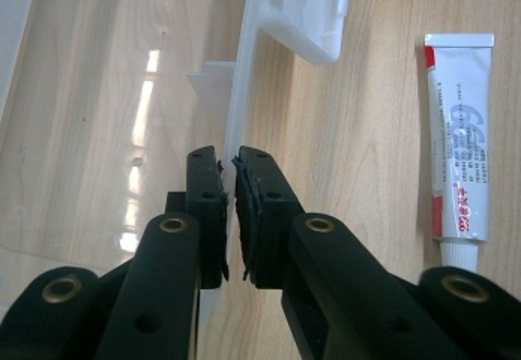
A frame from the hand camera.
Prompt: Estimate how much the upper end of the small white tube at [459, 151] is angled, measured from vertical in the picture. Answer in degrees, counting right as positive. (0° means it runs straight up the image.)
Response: -1

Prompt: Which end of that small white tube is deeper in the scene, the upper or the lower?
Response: Upper

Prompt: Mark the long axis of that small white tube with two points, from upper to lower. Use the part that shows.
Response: [458, 27] and [461, 270]

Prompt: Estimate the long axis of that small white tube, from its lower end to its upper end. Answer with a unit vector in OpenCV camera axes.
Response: [0.12, -0.96, 0.24]

